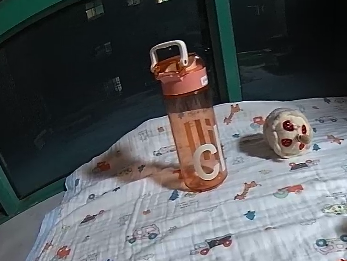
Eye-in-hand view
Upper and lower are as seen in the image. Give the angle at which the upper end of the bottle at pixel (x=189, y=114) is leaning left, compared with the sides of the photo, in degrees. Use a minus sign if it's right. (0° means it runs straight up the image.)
14
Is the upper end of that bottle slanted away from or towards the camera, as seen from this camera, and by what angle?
towards by 17°
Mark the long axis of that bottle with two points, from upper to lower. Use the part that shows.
(x=172, y=40) and (x=209, y=190)
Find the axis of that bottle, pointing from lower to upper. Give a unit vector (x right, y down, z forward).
(-0.28, -0.91, -0.30)
